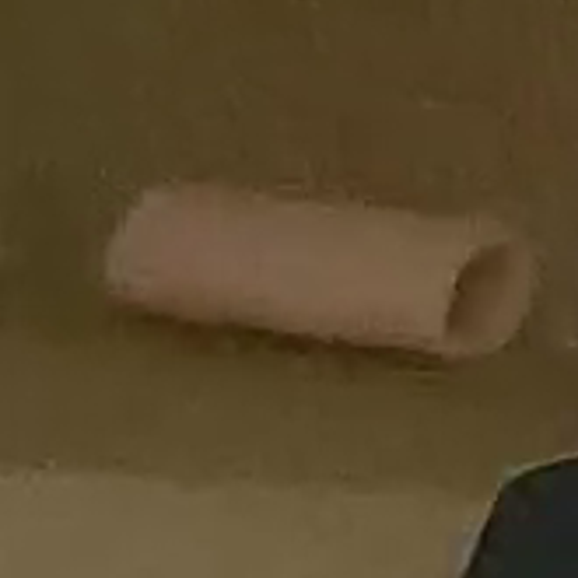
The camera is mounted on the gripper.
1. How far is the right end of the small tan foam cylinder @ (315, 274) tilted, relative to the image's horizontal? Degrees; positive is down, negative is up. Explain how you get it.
Ends: right (532, 305); left (99, 237)
Result: 9
